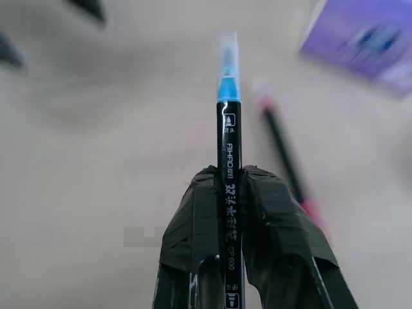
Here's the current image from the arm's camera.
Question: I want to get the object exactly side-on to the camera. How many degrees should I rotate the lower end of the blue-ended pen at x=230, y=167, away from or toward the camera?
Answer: turn it 16 deg away from the camera

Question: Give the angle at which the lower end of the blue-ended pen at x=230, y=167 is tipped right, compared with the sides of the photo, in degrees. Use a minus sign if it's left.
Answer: 1

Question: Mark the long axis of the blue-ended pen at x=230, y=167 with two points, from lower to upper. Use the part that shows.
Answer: x=233, y=308 and x=228, y=33

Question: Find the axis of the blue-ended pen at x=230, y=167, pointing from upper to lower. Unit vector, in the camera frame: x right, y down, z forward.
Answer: x=-0.01, y=0.97, z=-0.26

